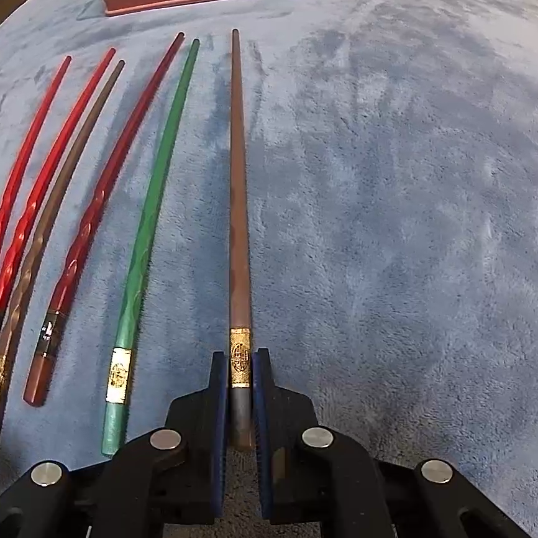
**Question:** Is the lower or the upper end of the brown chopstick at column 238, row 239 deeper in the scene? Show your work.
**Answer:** Ends: lower column 242, row 450; upper column 236, row 29
Axis, upper to lower (right, down, forward): [0.05, 0.88, -0.47]
Result: Upper.

